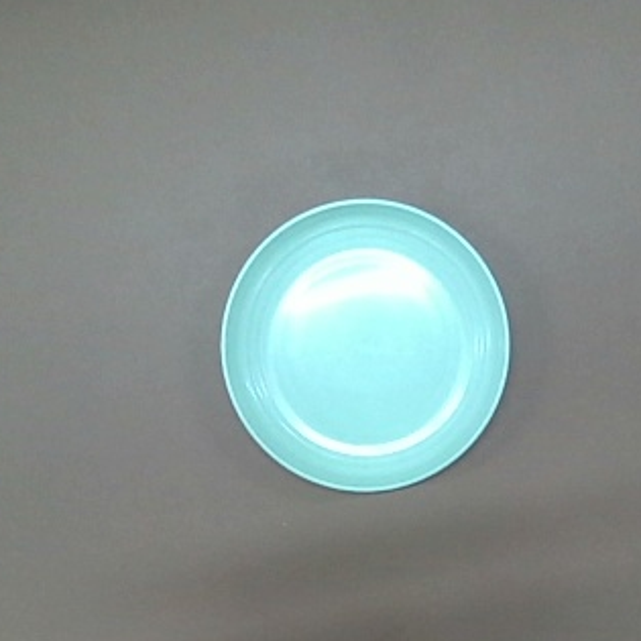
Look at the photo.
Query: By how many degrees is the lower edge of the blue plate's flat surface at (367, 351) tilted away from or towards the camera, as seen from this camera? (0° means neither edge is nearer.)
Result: 1° towards the camera.
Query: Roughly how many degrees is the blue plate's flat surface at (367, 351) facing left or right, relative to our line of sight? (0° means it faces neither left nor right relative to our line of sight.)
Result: 1° left.
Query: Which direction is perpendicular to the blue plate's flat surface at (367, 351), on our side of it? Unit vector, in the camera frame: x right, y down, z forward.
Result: [-0.07, -0.05, -1.00]
